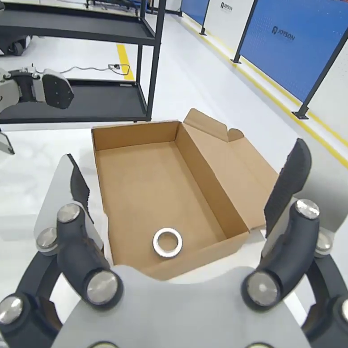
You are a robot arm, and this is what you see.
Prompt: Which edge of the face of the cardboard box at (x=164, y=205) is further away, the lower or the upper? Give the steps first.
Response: Normal (right, down, forward): (0.13, -0.63, -0.76)
Result: The upper edge.

